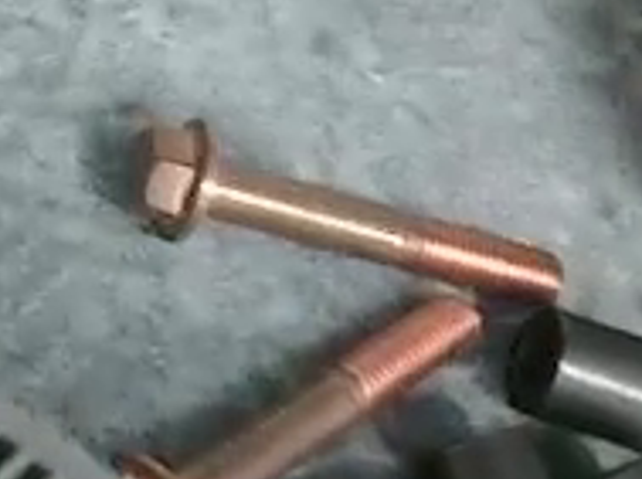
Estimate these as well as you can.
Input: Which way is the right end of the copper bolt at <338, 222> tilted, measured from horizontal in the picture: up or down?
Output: Down
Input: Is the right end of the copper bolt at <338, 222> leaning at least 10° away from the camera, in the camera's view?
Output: Yes
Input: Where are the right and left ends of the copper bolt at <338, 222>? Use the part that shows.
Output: <560, 283> and <134, 165>
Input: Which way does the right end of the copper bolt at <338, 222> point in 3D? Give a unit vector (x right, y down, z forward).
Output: x=0.87, y=0.23, z=0.44
